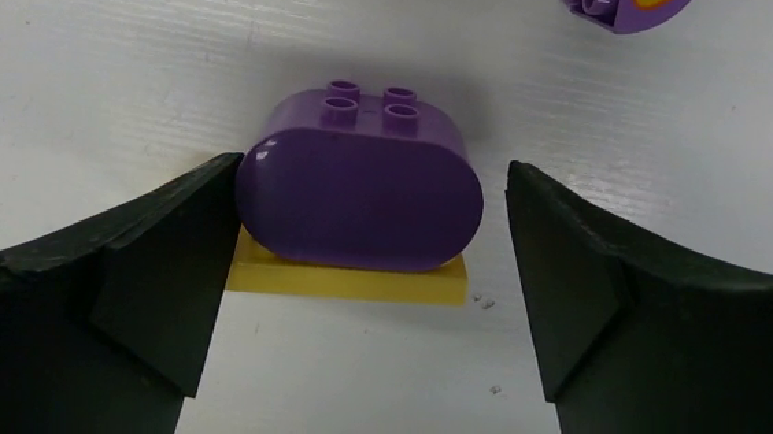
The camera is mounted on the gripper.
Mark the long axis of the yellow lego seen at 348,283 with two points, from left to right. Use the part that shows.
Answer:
228,272 and 466,293
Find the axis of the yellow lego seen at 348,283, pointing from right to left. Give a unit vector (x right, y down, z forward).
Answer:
(-0.97, -0.11, -0.23)
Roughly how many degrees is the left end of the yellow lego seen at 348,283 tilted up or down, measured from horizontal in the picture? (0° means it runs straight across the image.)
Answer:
5 degrees up
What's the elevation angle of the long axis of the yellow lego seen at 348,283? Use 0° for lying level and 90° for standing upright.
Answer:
8 degrees
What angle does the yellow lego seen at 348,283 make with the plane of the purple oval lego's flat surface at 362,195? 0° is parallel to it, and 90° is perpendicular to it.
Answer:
5 degrees
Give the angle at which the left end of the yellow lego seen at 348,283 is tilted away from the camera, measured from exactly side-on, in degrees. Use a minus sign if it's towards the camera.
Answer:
-11
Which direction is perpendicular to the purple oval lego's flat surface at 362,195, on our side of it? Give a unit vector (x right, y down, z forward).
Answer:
(0.08, 0.43, -0.90)
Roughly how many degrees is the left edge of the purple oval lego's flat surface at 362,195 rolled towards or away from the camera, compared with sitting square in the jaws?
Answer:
6 degrees towards
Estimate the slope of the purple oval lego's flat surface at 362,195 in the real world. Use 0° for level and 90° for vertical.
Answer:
6 degrees
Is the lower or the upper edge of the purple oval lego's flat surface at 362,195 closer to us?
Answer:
upper
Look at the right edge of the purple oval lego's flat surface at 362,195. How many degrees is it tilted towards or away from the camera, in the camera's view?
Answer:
2 degrees away
